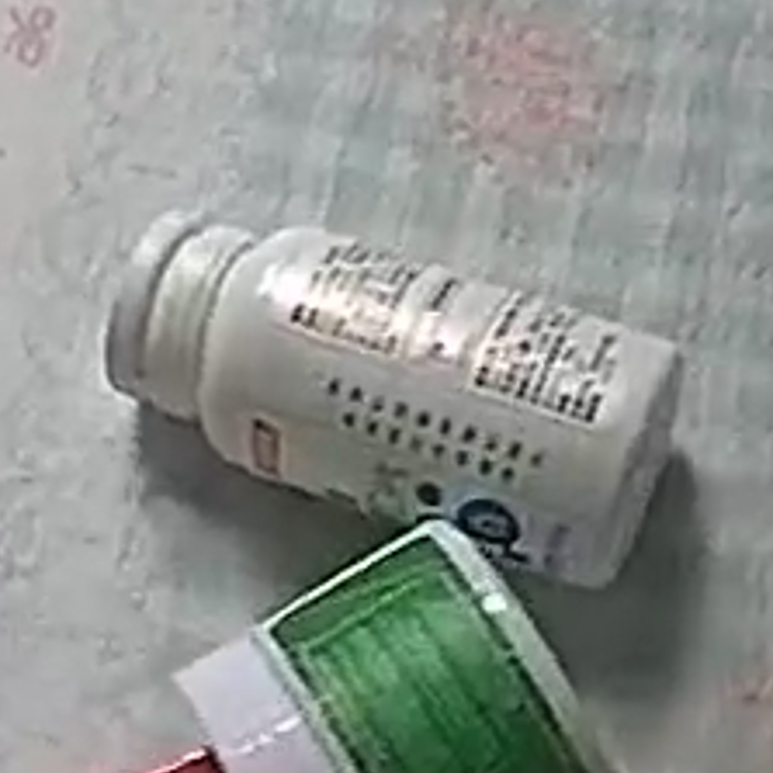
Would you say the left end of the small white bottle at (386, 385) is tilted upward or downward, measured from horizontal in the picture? Up.
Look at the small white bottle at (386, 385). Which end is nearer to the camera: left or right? Right.
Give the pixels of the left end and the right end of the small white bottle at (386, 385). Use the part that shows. (114, 290) and (659, 480)
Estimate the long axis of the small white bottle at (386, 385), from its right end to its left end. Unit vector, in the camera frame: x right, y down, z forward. [-0.91, -0.32, 0.27]
